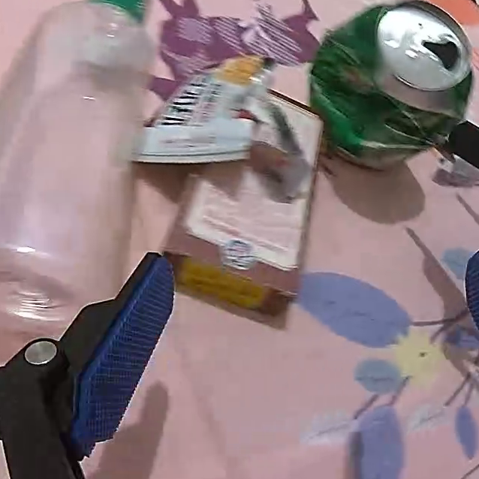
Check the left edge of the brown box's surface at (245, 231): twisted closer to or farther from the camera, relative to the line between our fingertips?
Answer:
closer
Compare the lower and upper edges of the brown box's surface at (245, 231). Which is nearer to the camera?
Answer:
lower
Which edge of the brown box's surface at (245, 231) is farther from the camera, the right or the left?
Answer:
right
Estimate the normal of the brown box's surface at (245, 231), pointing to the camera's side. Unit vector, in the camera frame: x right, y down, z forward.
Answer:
[0.30, -0.46, -0.83]
